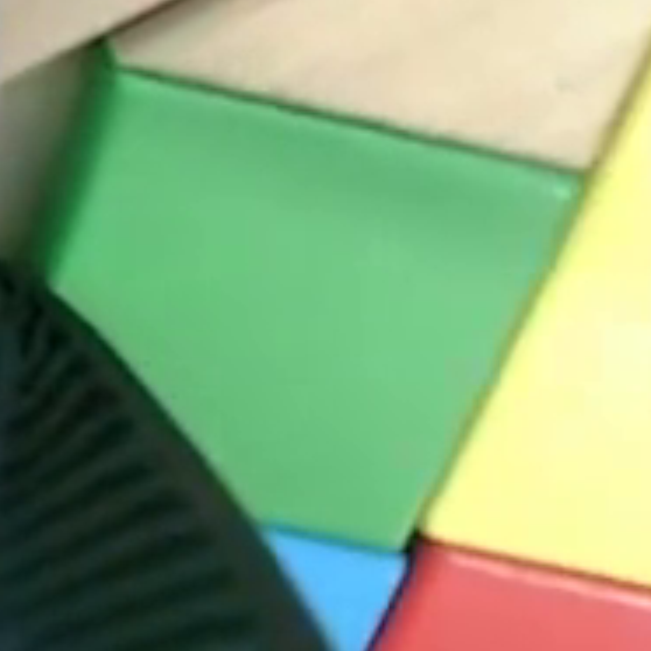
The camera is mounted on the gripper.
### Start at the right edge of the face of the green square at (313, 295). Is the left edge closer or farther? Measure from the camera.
Closer

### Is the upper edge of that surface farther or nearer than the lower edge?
Nearer

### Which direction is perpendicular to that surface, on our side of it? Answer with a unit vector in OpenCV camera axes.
[0.24, 0.53, -0.81]

